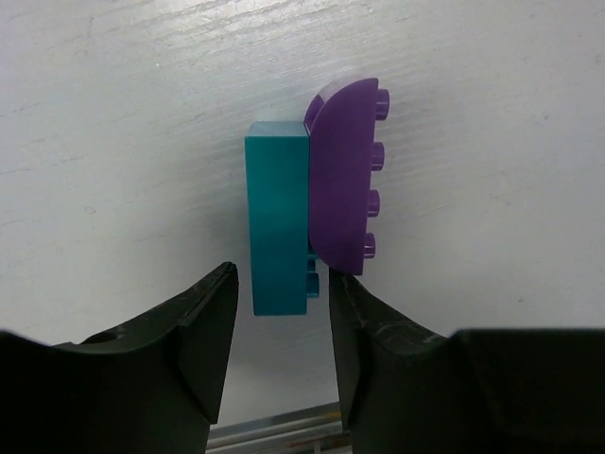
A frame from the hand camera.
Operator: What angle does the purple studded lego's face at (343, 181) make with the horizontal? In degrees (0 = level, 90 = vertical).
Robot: 1°.
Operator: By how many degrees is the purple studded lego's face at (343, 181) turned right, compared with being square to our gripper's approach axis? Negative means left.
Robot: 1
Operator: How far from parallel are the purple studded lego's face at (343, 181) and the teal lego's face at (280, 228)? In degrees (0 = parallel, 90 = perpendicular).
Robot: 1°.
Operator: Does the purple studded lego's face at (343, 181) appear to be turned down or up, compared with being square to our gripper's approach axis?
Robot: Up.
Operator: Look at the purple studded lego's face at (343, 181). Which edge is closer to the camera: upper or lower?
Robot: Upper.
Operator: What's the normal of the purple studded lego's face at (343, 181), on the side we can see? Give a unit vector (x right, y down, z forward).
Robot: [0.03, 0.39, -0.92]
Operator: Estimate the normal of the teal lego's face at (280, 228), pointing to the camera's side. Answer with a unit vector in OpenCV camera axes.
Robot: [0.04, 0.39, -0.92]
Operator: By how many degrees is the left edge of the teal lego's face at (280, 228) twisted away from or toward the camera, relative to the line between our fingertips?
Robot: Toward by 2°.
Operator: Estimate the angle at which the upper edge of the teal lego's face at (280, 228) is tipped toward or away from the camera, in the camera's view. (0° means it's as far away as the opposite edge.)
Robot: Toward by 23°.
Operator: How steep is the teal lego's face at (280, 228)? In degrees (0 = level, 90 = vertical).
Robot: 0°.
